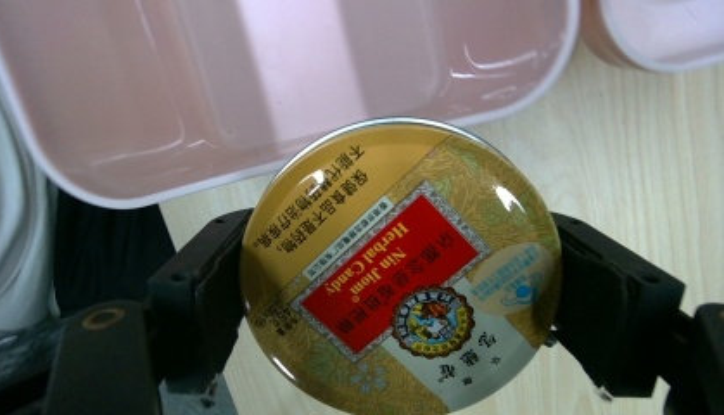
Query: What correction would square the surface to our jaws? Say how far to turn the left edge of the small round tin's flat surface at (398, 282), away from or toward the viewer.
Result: Turn it 3° toward the viewer
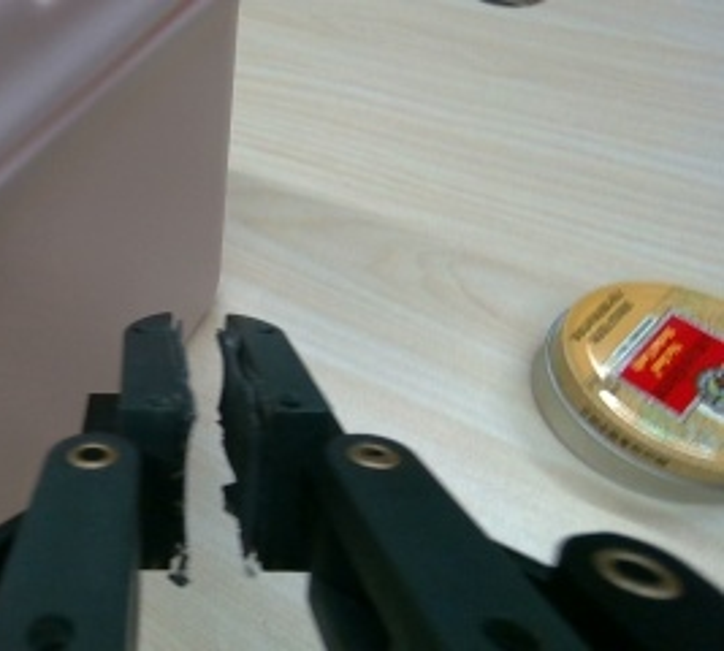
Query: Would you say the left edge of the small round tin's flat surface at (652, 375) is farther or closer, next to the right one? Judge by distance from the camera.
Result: Closer
